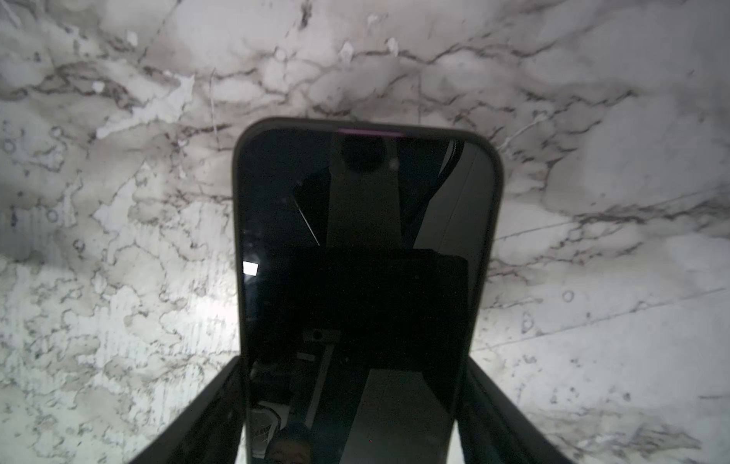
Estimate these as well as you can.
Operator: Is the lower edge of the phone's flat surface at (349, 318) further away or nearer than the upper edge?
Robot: Further away.
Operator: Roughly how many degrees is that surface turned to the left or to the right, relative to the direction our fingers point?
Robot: 2° left.
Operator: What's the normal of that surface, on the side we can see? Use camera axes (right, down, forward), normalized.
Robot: x=0.03, y=0.22, z=-0.98
